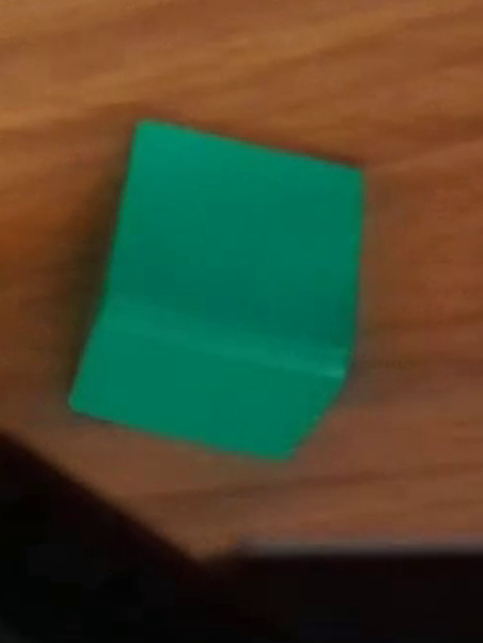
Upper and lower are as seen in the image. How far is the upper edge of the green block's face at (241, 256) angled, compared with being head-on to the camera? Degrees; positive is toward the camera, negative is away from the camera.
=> -34
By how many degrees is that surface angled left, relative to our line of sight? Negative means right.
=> -11
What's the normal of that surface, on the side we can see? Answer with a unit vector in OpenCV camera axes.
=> [0.16, -0.51, -0.84]
